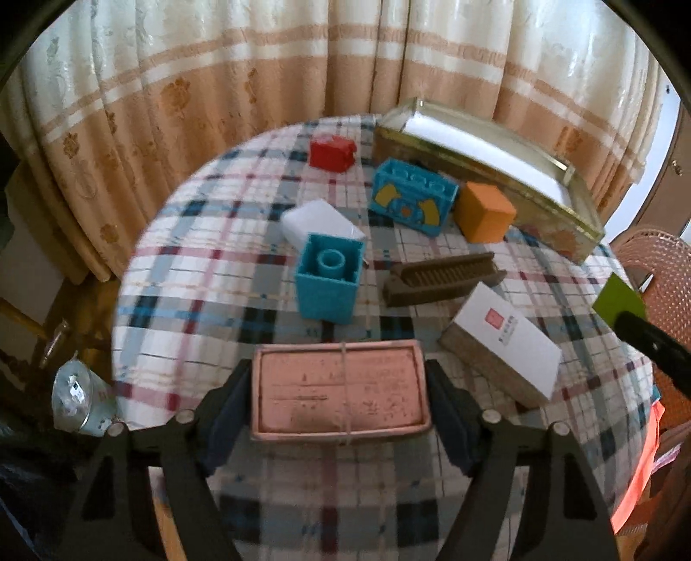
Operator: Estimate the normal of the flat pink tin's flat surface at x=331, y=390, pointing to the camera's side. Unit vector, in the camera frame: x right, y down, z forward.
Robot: x=0.07, y=-0.64, z=-0.76
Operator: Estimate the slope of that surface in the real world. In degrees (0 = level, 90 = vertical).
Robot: 2 degrees
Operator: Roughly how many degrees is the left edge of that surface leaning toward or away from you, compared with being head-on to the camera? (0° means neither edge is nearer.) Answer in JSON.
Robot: {"direction": "toward", "degrees": 2}
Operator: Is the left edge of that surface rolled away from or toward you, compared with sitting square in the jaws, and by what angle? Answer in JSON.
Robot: {"direction": "toward", "degrees": 2}
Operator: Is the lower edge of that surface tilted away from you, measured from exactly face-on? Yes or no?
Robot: No
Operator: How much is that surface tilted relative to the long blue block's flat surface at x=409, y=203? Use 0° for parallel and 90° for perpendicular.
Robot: 89 degrees
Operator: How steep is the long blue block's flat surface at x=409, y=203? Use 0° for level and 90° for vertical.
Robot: 89 degrees
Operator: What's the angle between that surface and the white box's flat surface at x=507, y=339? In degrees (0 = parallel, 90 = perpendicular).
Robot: 89 degrees
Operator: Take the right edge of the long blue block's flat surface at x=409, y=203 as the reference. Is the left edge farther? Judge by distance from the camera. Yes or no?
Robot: Yes
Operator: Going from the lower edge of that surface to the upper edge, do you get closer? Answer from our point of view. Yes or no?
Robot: Yes
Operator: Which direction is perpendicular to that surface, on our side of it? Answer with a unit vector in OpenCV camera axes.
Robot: x=-0.48, y=0.66, z=-0.58
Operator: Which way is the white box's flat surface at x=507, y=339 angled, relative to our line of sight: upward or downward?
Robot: Up
